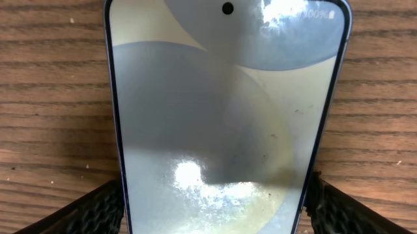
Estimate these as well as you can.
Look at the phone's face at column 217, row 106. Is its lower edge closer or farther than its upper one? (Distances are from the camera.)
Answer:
farther
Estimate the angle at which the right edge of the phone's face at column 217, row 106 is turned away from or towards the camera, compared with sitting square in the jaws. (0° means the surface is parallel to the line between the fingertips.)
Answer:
towards by 2 degrees
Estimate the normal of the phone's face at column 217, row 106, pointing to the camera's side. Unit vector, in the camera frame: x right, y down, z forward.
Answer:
[-0.03, 0.35, -0.94]
